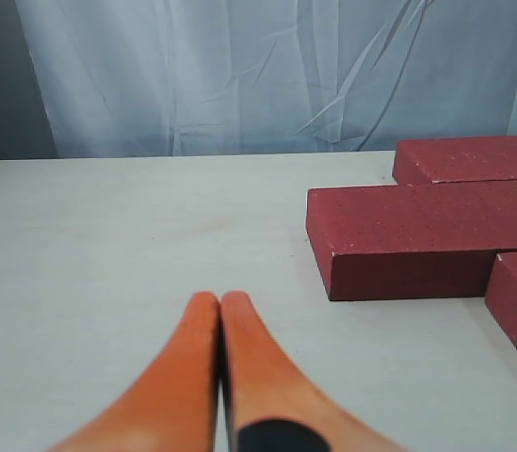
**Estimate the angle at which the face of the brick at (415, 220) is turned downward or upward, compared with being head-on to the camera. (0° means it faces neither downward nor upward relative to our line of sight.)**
60 deg up

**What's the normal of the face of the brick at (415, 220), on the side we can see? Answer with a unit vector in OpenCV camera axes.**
(0.00, -0.85, -0.52)

